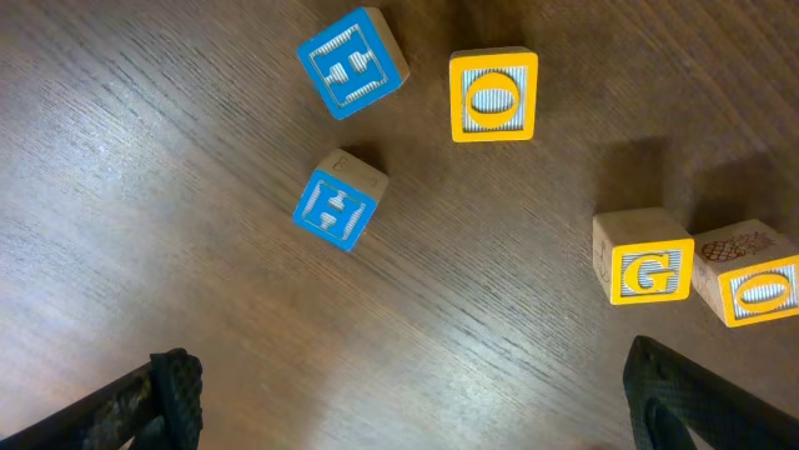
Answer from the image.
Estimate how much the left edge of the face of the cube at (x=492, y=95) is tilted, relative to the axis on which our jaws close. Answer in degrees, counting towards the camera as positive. -8
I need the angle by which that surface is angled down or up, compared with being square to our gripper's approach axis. 2 degrees down
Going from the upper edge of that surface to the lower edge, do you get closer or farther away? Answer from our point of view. farther away
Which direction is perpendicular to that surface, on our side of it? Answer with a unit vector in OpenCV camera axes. x=-0.14, y=0.46, z=-0.88
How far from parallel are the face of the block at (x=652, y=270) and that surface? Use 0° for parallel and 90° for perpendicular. 1 degree
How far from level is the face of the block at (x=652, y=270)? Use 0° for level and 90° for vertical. 1 degree
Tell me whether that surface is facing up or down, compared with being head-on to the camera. down
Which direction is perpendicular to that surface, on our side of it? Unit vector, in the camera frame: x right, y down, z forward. x=-0.16, y=0.45, z=-0.88
